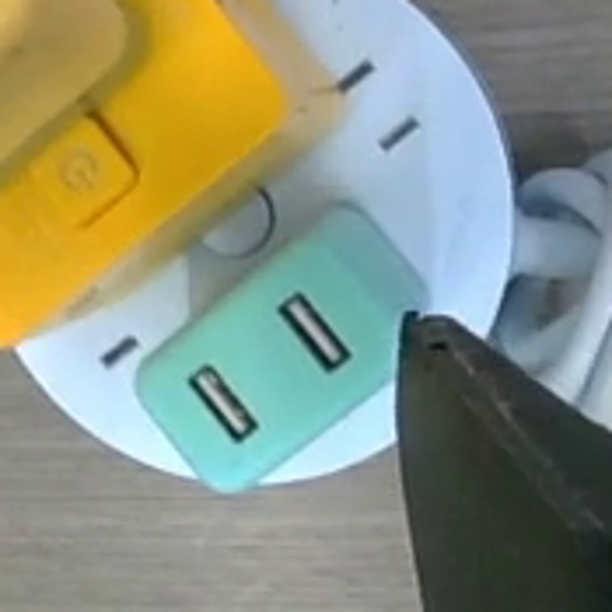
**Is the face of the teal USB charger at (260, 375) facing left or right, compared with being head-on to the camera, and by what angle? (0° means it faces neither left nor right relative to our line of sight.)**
10 deg left.

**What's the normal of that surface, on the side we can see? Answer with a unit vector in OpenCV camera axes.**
x=-0.14, y=0.17, z=-0.98

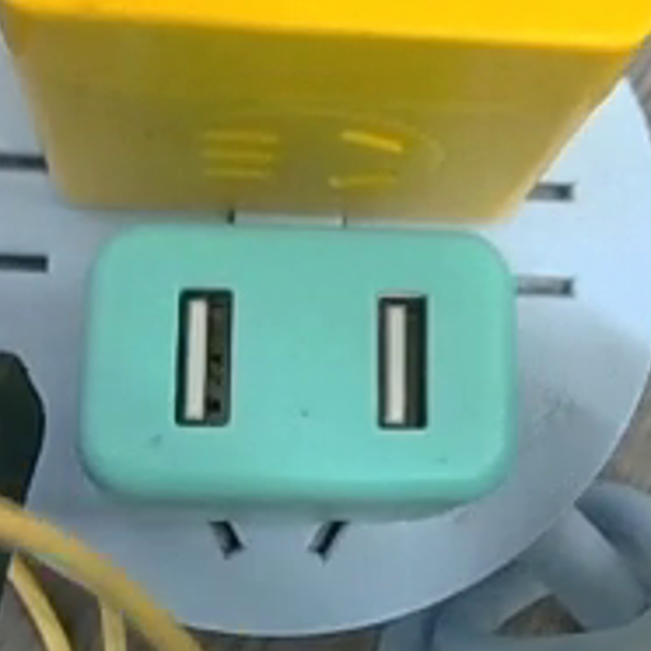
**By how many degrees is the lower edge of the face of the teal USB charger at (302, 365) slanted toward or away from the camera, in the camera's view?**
7 deg toward.

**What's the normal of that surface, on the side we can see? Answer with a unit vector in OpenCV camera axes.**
x=0.01, y=-0.15, z=-0.99

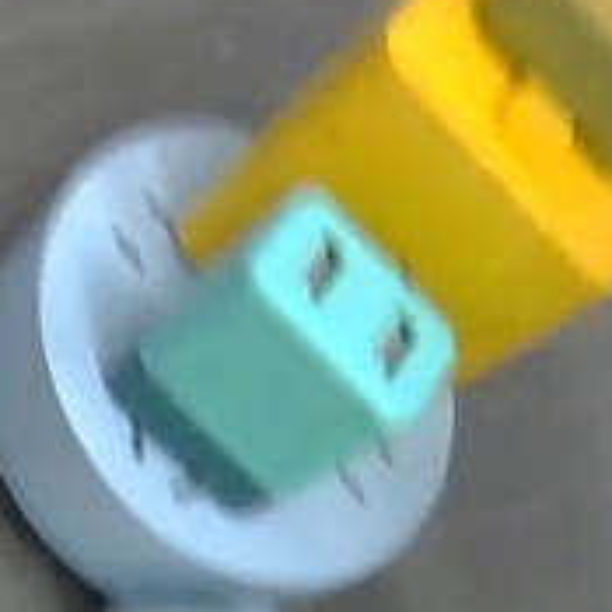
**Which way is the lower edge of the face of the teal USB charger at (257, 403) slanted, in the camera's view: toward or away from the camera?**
Away.

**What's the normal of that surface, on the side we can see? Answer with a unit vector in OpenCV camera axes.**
x=-0.39, y=0.56, z=-0.73

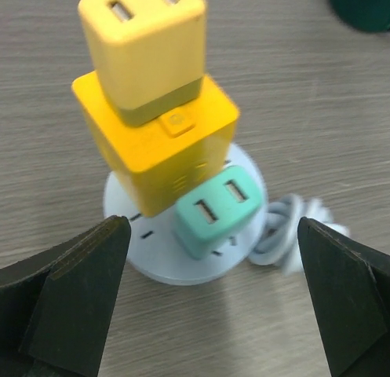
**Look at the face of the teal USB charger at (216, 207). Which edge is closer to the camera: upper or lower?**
Lower.

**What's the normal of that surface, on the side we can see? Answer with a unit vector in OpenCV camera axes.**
x=0.10, y=-0.32, z=-0.94

